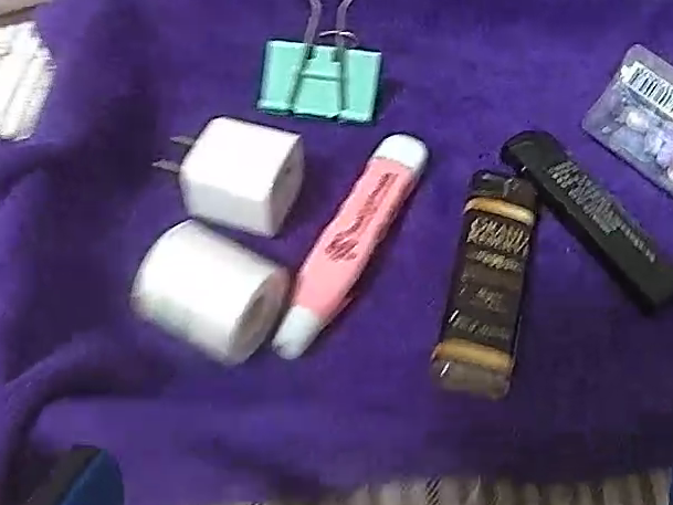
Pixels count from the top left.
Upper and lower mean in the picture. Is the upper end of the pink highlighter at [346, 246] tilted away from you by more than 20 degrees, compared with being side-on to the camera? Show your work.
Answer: Ends: upper [410, 135]; lower [284, 358]
Axis, lower to upper (right, down, forward): [0.42, -0.73, 0.54]
Result: yes
